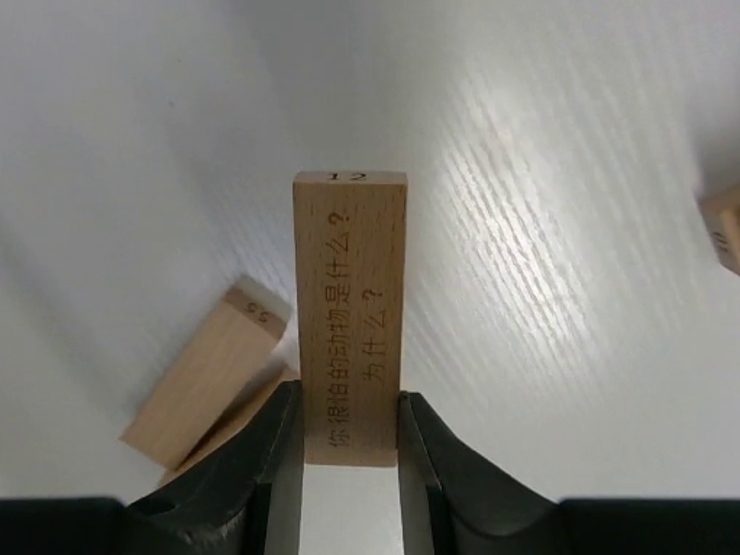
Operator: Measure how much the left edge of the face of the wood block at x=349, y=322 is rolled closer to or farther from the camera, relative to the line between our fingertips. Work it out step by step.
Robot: Normal (right, down, forward): (0.05, 0.34, -0.94)
Line between the fingertips: (1.00, 0.00, 0.03)
Result: Closer to the camera by 1 deg.
